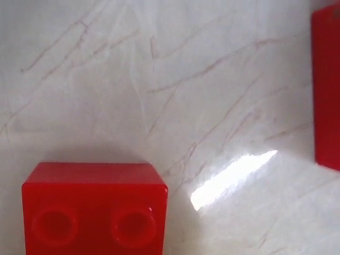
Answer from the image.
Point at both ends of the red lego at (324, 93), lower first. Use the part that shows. (330, 170) and (319, 9)
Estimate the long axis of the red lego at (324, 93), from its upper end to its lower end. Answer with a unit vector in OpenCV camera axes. x=0.20, y=0.97, z=0.10
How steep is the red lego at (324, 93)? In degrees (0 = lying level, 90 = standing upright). 4°
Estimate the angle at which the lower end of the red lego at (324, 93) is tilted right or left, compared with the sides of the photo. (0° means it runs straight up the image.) 4° right
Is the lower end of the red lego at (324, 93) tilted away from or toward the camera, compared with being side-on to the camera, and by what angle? 5° away
